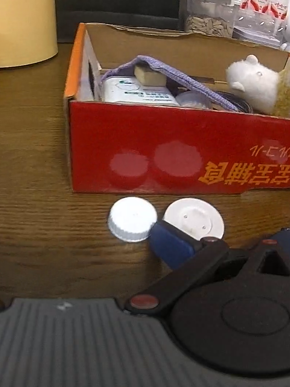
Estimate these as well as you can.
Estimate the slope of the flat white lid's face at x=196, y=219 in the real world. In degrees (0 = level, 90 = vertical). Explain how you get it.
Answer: Normal (right, down, forward): (0.18, -0.66, -0.73)
Up: (0.15, -0.69, -0.71)
Result: 3°.
